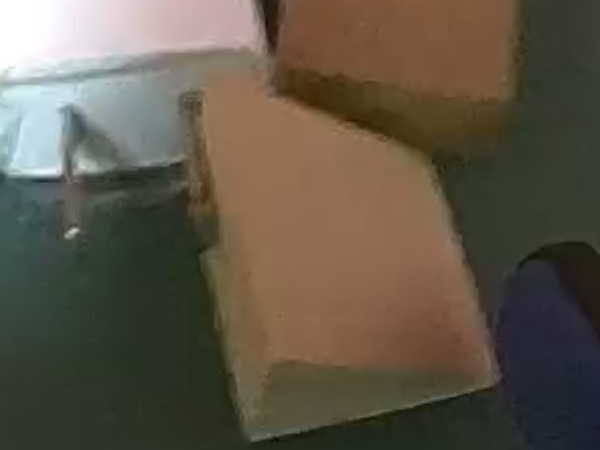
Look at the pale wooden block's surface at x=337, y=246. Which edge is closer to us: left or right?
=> left
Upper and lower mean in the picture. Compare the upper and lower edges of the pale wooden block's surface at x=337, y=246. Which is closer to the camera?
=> lower
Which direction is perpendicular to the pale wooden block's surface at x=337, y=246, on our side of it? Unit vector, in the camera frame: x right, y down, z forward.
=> x=0.38, y=-0.54, z=-0.75
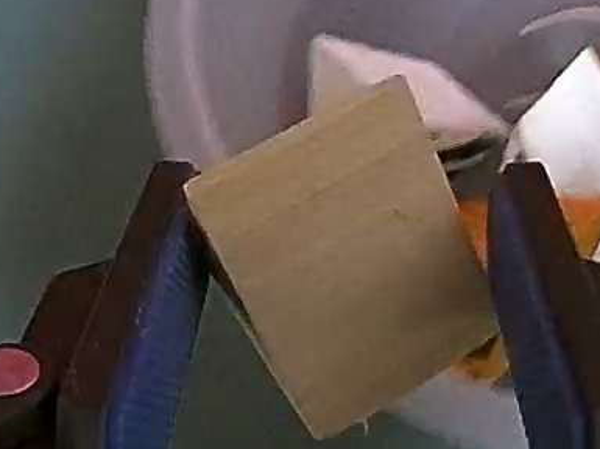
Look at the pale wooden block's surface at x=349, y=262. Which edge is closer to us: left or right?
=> left
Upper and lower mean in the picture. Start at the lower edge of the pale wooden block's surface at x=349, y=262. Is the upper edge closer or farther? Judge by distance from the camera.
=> closer
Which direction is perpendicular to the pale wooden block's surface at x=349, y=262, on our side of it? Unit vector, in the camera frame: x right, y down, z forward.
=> x=0.20, y=0.19, z=-0.96
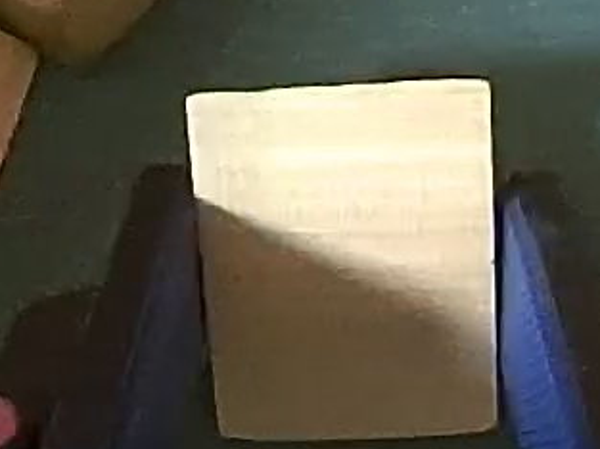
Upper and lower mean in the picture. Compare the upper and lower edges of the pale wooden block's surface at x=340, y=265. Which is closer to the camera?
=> upper
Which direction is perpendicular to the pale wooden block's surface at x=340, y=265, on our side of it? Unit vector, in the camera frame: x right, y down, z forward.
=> x=-0.08, y=0.32, z=-0.94
